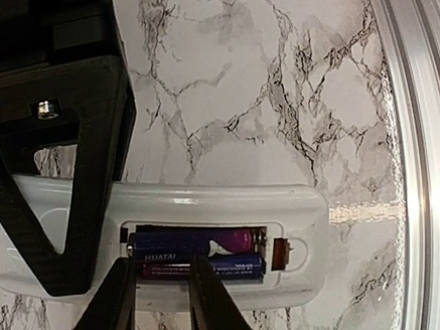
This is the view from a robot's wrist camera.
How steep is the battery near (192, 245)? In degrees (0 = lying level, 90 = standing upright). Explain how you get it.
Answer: Ends: left (128, 249); right (257, 237)
Axis, right to left (right, down, forward): x=-0.98, y=0.08, z=-0.19
Up: x=-0.27, y=-0.19, z=-0.94
Result: 26 deg
